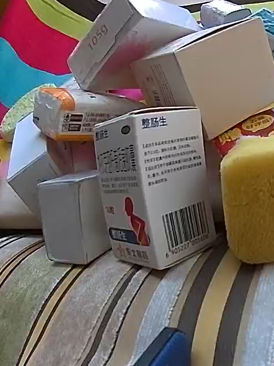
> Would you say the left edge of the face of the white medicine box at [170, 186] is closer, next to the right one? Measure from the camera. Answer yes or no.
yes
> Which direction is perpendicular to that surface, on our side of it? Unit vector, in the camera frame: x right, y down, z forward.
(0.52, -0.03, -0.85)
